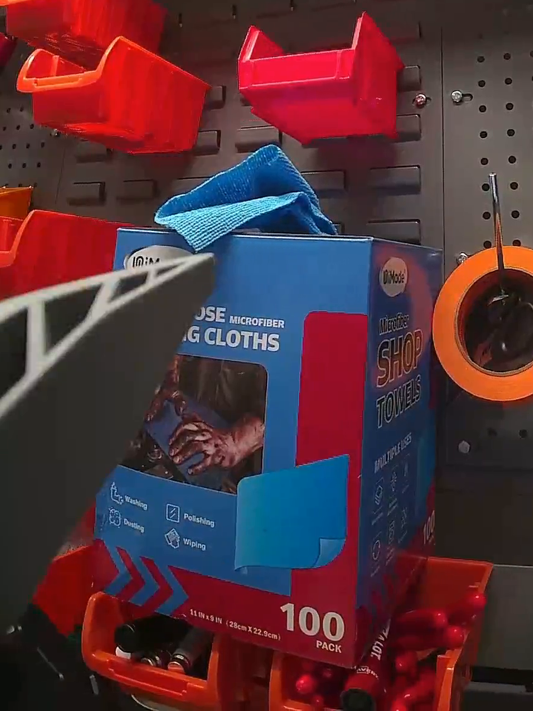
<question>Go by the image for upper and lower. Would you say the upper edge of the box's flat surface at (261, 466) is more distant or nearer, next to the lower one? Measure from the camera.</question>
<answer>nearer</answer>
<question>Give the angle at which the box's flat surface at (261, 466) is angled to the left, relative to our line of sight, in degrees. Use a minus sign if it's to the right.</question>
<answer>29</answer>
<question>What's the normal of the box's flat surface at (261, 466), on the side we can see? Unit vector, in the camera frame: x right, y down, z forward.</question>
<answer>(-0.47, 0.11, -0.88)</answer>
